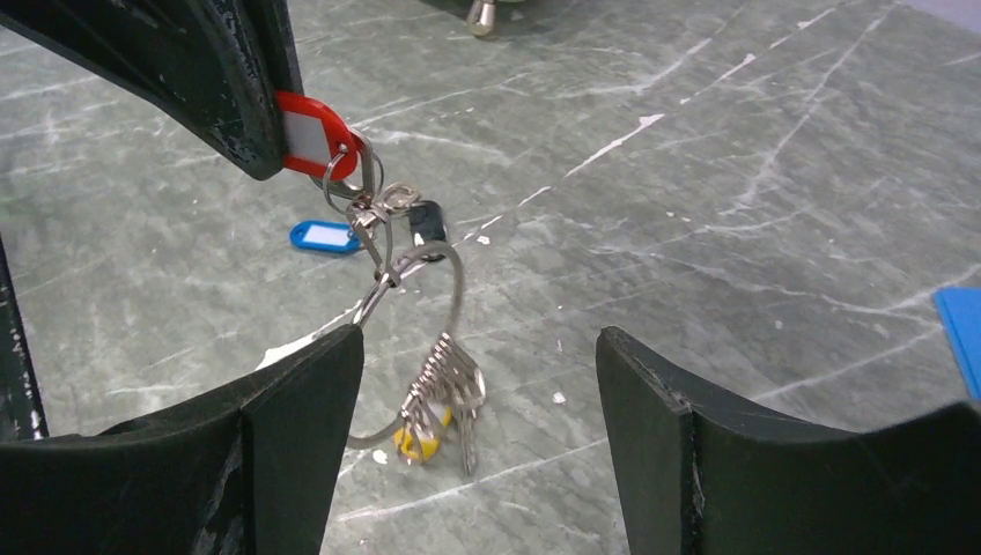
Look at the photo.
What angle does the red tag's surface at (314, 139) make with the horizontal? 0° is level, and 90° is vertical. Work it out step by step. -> Normal (right, down, forward): (-0.30, 0.69, -0.66)
Up: (-0.06, -0.55, -0.84)
Result: 79 degrees
